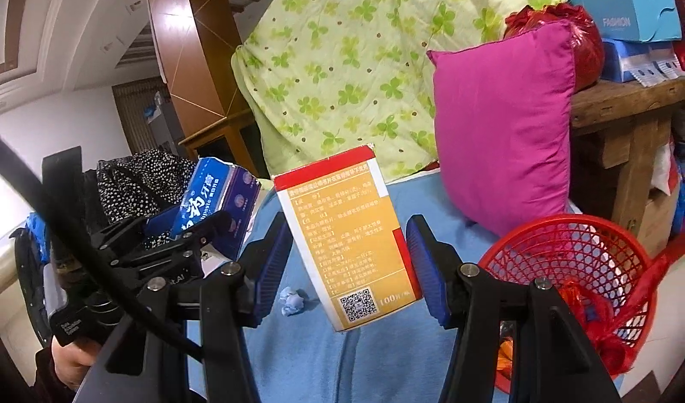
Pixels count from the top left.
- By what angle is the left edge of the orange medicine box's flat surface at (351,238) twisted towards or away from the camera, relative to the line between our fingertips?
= Towards by 4 degrees
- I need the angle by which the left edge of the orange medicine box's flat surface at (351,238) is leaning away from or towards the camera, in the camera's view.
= Towards by 6 degrees
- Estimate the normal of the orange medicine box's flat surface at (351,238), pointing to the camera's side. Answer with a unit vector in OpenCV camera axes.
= [0.06, -0.03, -1.00]
